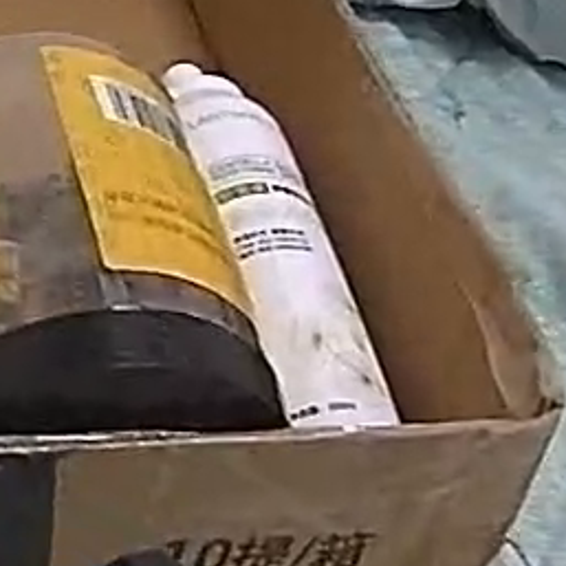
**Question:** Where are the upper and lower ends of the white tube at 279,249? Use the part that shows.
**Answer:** 191,57 and 357,444

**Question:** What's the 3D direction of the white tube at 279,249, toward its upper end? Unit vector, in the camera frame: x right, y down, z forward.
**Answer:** [-0.29, -0.65, 0.70]

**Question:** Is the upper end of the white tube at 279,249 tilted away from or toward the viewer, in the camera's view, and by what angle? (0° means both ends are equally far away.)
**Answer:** 47 degrees away from the viewer.

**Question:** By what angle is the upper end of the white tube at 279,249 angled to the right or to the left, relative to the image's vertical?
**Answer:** 23 degrees to the left.

